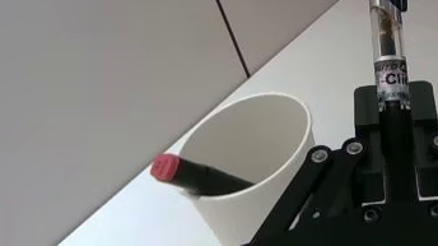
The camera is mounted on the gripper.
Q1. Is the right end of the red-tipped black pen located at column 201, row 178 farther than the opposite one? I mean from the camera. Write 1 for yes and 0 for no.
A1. 1

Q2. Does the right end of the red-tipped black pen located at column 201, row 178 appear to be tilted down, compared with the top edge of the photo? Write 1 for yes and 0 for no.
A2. 1

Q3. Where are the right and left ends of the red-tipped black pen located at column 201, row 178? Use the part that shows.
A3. column 249, row 190 and column 151, row 165

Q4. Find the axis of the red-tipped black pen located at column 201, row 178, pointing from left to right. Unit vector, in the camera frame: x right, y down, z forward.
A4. [0.65, 0.27, 0.71]

